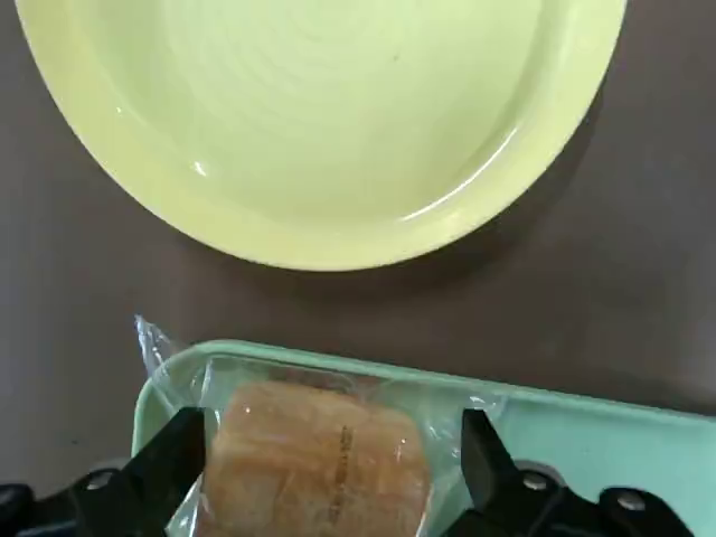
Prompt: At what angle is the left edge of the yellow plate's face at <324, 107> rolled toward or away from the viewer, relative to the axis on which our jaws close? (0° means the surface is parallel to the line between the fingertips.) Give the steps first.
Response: Normal (right, down, forward): [0.01, 0.16, -0.99]
Line between the fingertips: [1.00, 0.00, -0.02]
Result: 2 degrees toward the viewer

